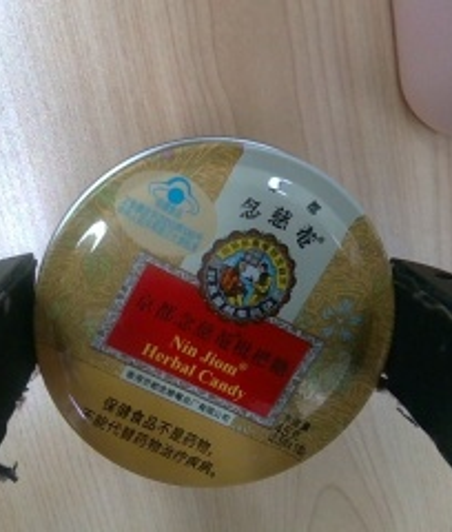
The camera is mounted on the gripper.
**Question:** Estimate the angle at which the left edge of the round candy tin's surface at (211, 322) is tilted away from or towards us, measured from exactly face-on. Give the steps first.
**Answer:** Normal (right, down, forward): (0.13, 0.21, -0.97)
Result: Towards us by 6°

